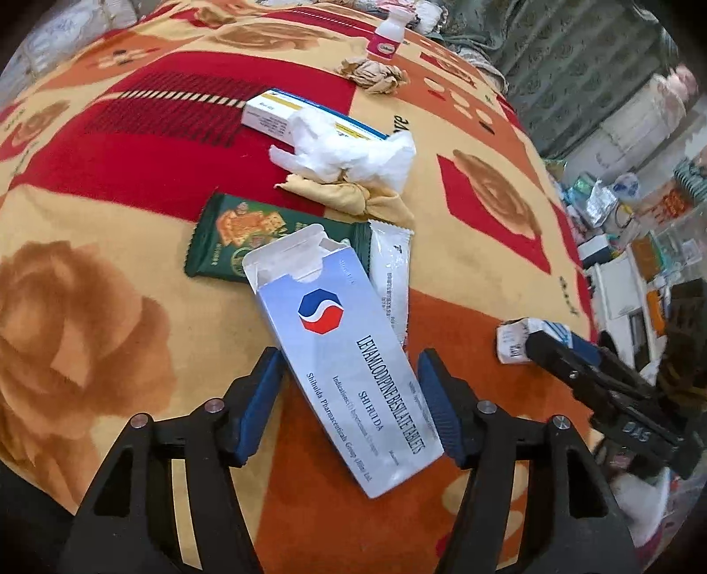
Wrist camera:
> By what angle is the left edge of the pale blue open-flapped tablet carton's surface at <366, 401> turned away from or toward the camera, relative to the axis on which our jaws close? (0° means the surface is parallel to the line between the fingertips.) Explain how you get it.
Normal (right, down, forward): [0.24, -0.19, -0.95]
Line between the fingertips: [1.00, 0.01, 0.03]
Result: 12° toward the camera
